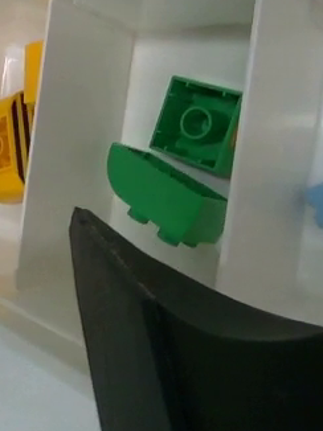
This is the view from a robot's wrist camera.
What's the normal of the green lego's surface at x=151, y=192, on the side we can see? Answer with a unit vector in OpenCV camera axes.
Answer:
x=-0.52, y=0.04, z=-0.85
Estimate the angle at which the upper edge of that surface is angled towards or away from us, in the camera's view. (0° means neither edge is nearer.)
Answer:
Towards by 1°
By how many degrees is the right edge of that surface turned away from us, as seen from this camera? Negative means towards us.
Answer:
-32
